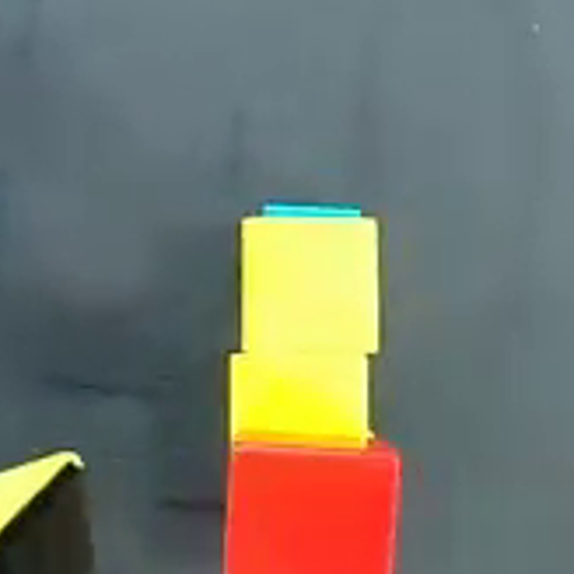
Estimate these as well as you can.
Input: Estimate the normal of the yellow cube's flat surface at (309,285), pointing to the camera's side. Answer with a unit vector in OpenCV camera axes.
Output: (0.06, -0.09, -0.99)
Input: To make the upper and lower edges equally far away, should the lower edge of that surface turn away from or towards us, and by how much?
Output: turn it 5° away from us
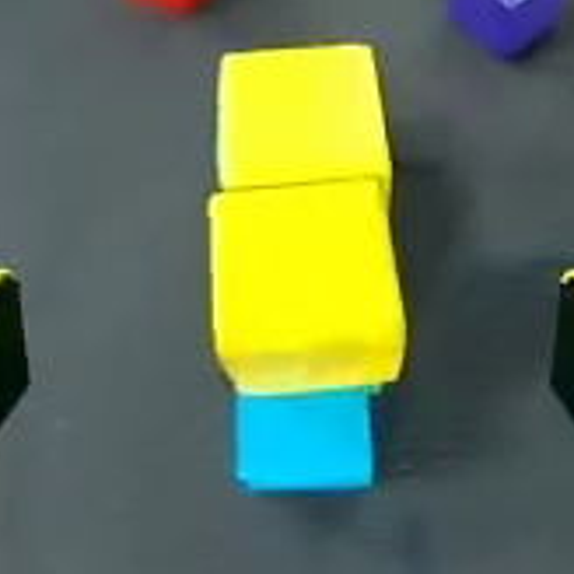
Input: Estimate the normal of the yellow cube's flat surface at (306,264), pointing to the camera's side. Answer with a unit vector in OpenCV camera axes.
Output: (-0.09, -0.34, -0.94)
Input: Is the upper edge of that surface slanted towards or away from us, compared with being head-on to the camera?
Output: away
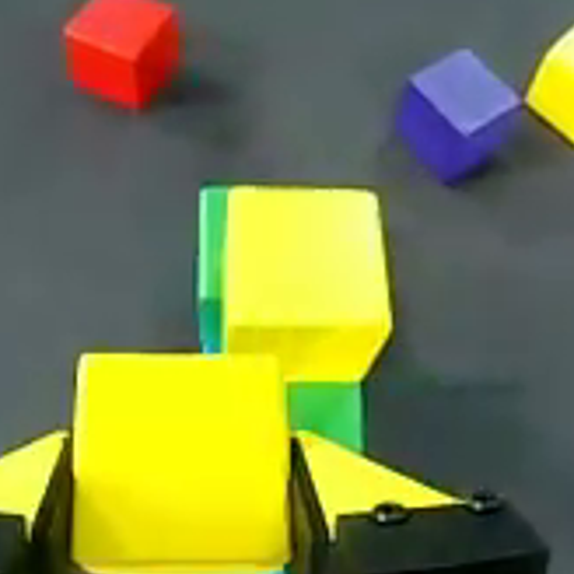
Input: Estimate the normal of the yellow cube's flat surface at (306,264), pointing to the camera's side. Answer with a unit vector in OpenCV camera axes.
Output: (0.11, -0.44, -0.89)
